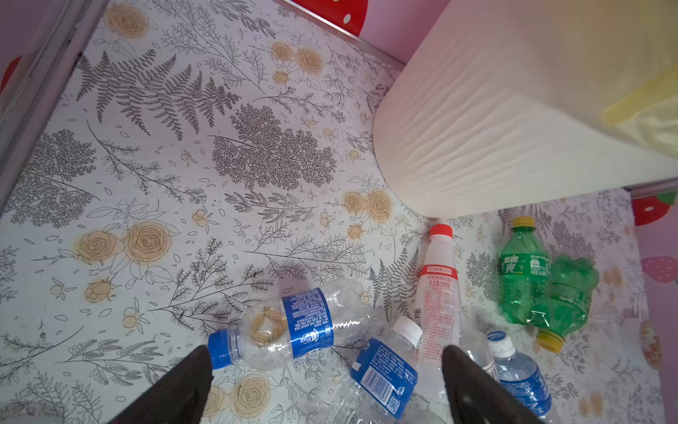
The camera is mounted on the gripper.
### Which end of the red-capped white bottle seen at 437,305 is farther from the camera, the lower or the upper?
the upper end

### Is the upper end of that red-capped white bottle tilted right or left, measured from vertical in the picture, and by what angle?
right by 4 deg

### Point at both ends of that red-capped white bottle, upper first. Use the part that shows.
443,224 and 430,399

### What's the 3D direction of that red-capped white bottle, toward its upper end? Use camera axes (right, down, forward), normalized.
(0.25, -0.84, 0.48)

